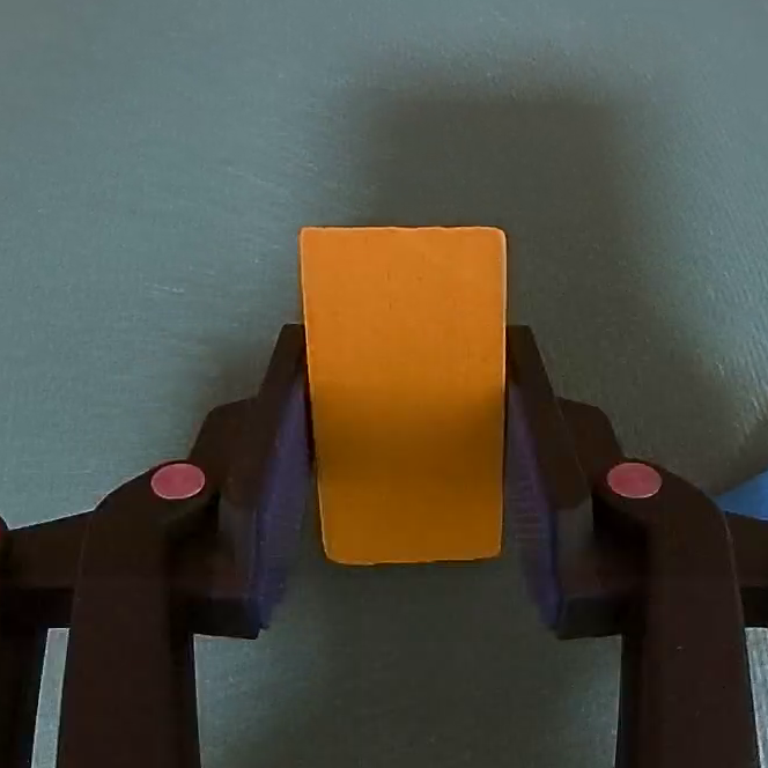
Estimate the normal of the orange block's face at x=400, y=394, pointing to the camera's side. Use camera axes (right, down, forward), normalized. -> [-0.03, 0.43, -0.90]
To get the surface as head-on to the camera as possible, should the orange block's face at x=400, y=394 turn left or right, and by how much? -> 0°
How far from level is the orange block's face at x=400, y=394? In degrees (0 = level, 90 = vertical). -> 51°
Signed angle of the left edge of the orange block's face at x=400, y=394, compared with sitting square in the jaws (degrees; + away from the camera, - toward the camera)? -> 0
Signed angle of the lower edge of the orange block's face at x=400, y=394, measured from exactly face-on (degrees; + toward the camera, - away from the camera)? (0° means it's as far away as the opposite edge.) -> -26
